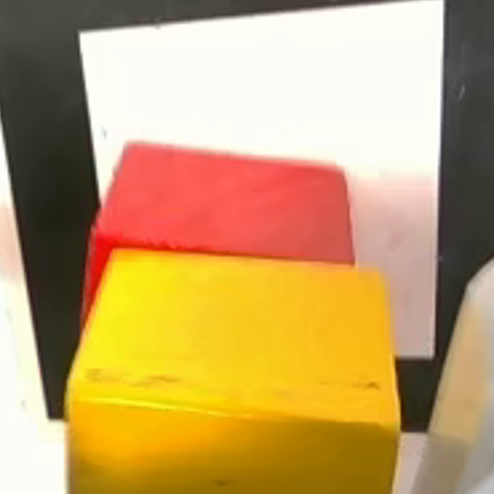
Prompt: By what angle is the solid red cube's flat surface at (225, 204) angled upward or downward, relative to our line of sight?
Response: 65 degrees up

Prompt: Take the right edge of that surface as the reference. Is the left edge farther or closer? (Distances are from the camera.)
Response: closer

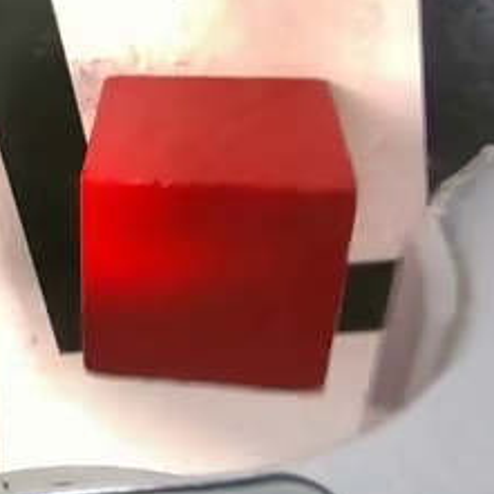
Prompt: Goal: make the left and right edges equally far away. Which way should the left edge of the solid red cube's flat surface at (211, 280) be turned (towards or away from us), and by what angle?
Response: turn it 2 degrees towards us

